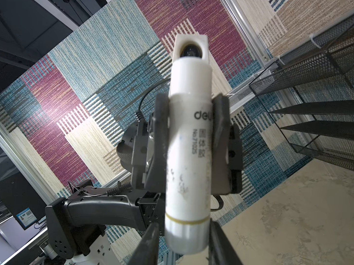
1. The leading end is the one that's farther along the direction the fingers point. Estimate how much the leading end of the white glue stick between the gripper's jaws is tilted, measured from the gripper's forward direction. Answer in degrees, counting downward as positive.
-64
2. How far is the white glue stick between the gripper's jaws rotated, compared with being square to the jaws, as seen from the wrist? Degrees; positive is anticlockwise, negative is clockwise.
-1
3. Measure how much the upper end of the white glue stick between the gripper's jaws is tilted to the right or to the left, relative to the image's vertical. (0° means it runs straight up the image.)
1 deg to the right
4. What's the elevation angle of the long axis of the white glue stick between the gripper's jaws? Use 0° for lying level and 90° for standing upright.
53 deg
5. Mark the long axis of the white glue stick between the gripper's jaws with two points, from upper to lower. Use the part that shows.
<190, 34> and <187, 254>
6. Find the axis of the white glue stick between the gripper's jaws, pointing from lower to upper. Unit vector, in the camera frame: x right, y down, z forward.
(0.01, -1.00, 0.02)
